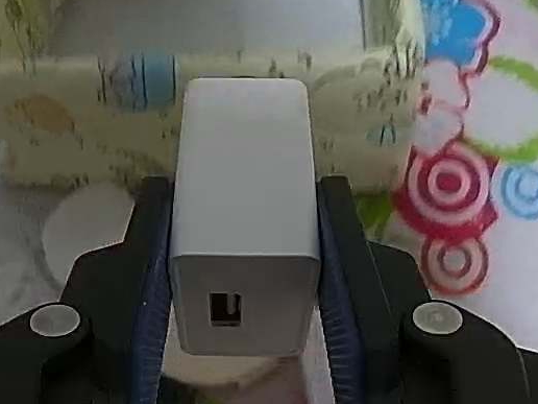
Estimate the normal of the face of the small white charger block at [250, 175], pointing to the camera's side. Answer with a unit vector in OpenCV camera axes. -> x=0.00, y=-0.55, z=-0.83
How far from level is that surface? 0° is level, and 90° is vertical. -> 10 degrees
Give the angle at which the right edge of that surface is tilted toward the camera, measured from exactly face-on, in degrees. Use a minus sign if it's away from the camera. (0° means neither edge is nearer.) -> 2
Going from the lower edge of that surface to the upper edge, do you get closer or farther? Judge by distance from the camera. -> farther
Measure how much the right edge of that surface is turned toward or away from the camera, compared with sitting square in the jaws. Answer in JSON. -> {"direction": "toward", "degrees": 2}
